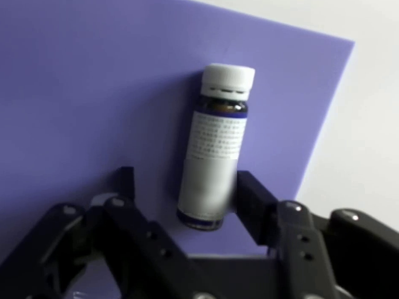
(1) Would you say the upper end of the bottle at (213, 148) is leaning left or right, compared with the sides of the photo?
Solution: Right
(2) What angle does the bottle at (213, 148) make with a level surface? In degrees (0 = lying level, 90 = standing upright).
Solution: 1°
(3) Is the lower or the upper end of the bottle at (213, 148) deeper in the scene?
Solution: Lower
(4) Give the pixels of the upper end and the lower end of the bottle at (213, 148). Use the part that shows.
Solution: (231, 64) and (195, 228)
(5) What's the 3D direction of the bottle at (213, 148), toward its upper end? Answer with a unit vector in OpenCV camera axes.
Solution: x=0.19, y=-0.96, z=-0.21
